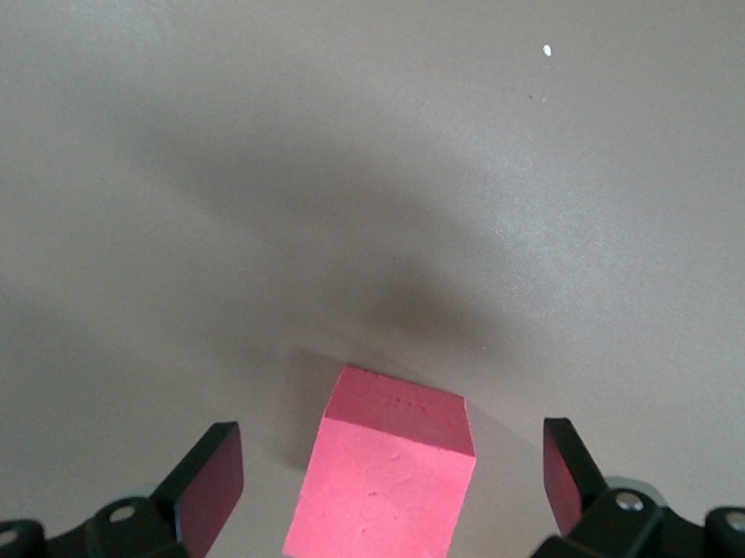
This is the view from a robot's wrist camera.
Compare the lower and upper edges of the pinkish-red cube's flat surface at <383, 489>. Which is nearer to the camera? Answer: Upper.
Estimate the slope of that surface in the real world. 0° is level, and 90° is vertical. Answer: 2°.
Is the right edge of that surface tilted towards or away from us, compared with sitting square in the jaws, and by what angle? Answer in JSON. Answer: {"direction": "towards", "degrees": 2}
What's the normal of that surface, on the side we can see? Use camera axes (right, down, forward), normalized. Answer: [-0.13, 0.12, -0.98]
